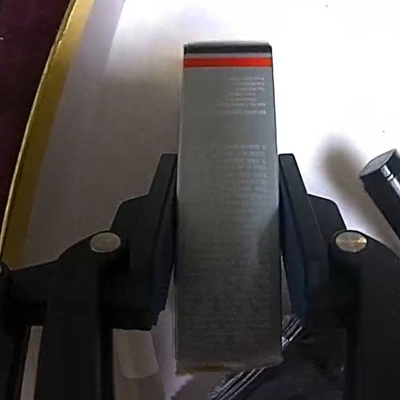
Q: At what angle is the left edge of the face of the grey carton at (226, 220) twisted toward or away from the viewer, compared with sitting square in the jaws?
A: 1 deg away from the viewer
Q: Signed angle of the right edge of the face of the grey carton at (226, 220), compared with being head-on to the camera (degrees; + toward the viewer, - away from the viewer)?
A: 0
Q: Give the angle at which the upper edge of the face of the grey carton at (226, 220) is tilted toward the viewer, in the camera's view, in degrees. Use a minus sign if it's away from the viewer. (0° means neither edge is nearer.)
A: -3
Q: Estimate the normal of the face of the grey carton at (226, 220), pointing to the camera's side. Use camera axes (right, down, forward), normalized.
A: (-0.06, -0.11, -0.99)
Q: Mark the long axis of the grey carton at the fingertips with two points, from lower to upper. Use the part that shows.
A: (226, 372) and (229, 42)
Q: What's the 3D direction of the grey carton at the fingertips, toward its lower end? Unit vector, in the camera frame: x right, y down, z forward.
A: (-0.03, 0.99, -0.11)
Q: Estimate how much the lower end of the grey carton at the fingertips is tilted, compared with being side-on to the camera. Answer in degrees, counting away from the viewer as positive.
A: -6
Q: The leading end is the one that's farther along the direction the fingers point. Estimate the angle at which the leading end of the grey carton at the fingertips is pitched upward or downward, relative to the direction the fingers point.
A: 48 deg upward
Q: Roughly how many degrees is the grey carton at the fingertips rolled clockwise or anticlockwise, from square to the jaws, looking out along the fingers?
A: 1 deg clockwise
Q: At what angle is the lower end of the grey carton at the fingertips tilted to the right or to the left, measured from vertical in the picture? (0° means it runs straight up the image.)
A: 0 deg
